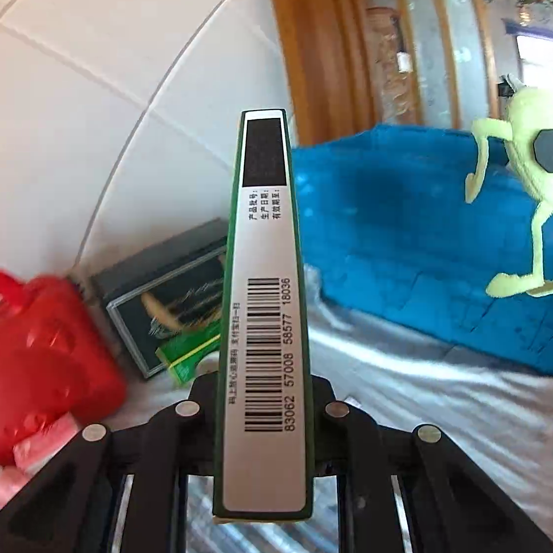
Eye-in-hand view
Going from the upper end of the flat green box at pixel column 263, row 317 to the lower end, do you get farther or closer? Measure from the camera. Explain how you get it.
Ends: lower column 266, row 522; upper column 258, row 109
Axis, upper to lower (right, down, forward): (0.04, 0.86, -0.50)
Result: Closer
